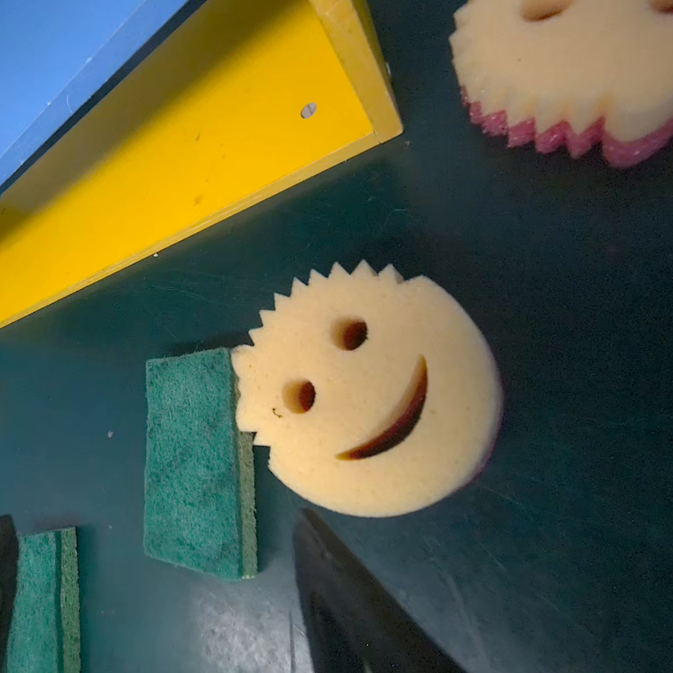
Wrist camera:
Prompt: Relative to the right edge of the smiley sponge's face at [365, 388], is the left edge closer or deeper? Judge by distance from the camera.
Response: deeper

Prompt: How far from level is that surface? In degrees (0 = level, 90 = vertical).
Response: 0°

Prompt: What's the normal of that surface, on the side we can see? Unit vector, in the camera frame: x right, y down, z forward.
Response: x=-0.31, y=-0.20, z=-0.93

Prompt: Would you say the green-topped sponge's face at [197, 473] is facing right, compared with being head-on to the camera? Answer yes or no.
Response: no

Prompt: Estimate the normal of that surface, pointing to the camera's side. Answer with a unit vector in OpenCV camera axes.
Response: x=-0.33, y=-0.20, z=-0.92

